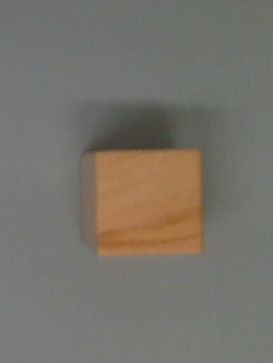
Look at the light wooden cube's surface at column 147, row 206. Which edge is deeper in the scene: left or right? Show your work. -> Normal (right, down, forward): [0.21, 0.03, -0.98]
Result: The right edge.
